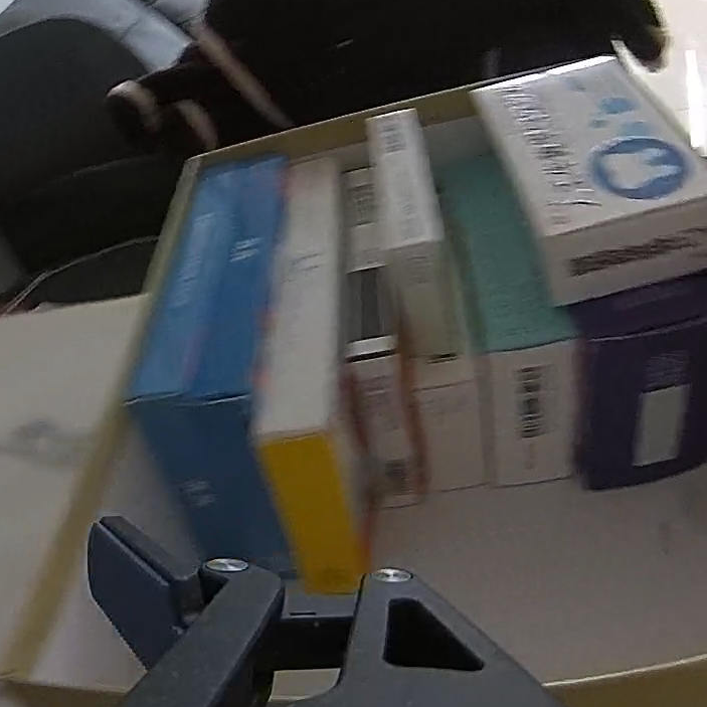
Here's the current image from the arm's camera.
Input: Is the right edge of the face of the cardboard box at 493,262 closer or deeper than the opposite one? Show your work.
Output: Normal (right, down, forward): (-0.24, -0.73, -0.64)
Result: closer
